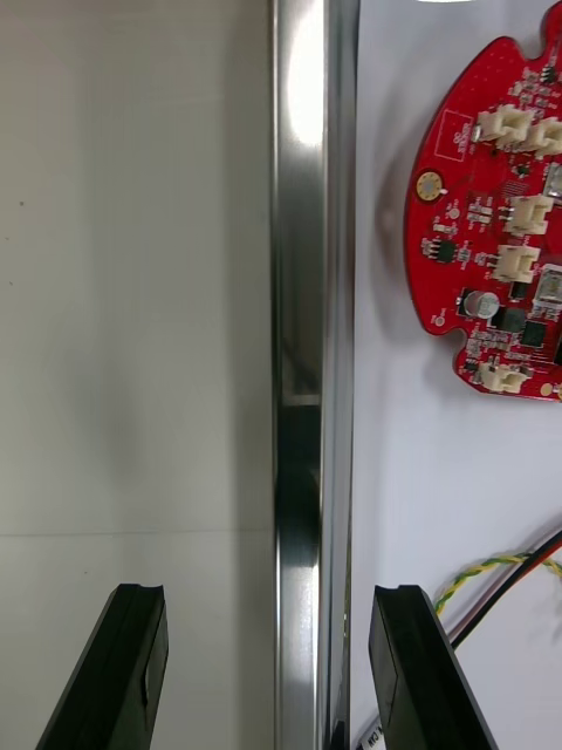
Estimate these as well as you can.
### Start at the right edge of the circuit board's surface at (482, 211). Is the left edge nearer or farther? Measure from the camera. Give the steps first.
Normal (right, down, forward): [0.21, 0.26, -0.94]
Result: nearer

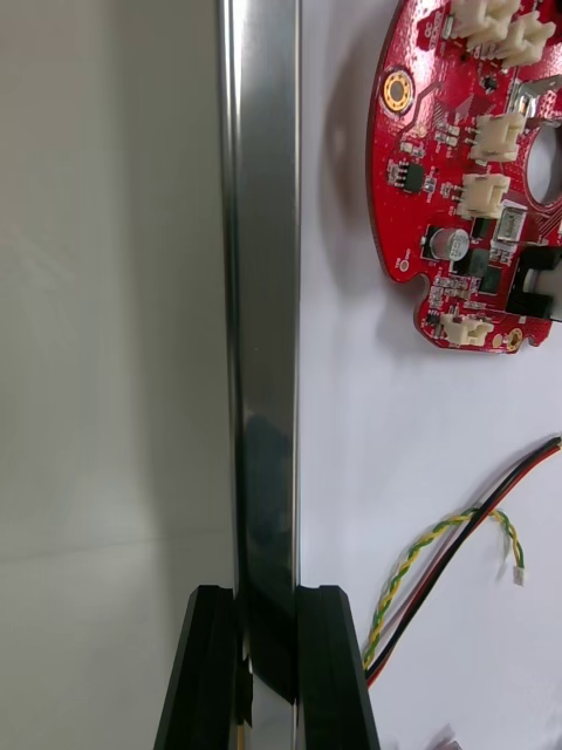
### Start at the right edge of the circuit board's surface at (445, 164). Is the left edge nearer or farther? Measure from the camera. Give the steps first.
Normal (right, down, forward): [0.32, 0.34, -0.88]
Result: nearer

